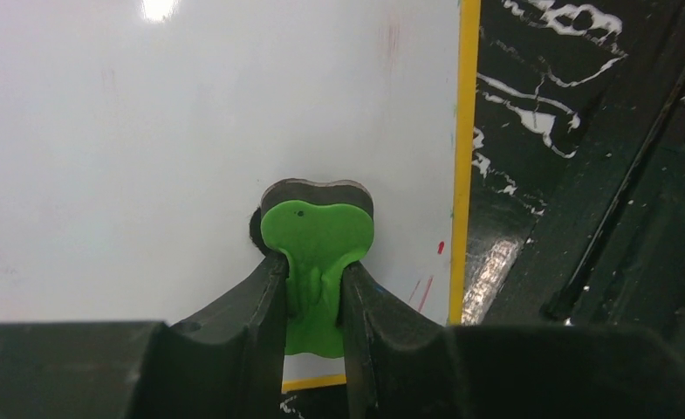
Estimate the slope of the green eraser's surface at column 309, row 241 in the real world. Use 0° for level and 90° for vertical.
34 deg
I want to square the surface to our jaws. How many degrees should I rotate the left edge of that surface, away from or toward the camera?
turn it 1 deg away from the camera
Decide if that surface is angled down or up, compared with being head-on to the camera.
down
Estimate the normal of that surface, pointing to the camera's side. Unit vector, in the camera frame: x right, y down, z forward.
(0.07, 0.31, -0.95)
